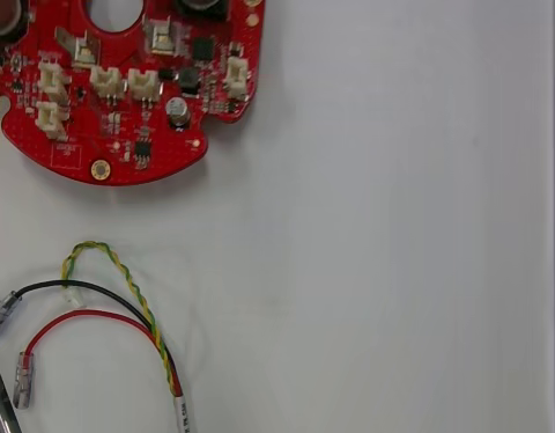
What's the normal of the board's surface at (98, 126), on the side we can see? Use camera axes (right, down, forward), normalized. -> (-0.02, -0.22, -0.98)
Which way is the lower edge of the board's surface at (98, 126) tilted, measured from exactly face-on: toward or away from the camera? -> Toward.
